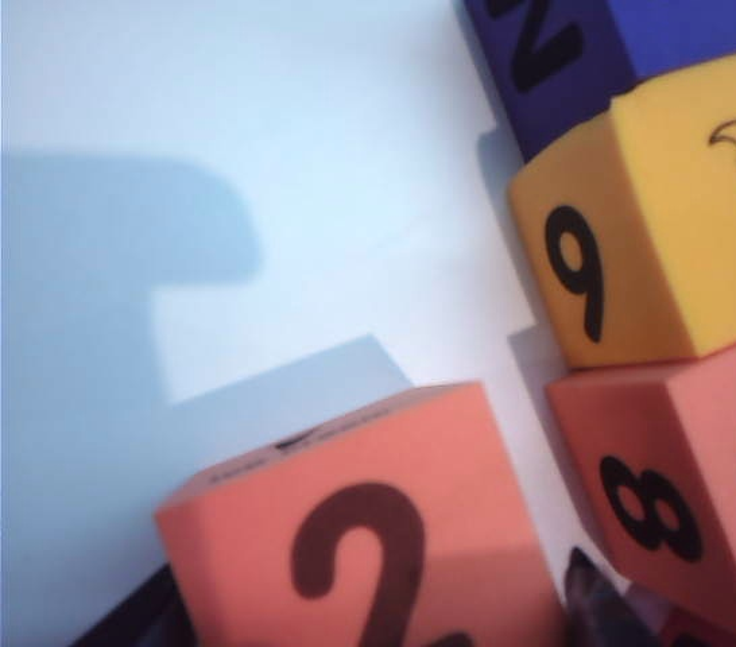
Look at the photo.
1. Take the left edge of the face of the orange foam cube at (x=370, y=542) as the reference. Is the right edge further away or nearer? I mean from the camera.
Further away
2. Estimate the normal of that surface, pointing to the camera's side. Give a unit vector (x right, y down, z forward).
[0.13, -0.12, -0.98]
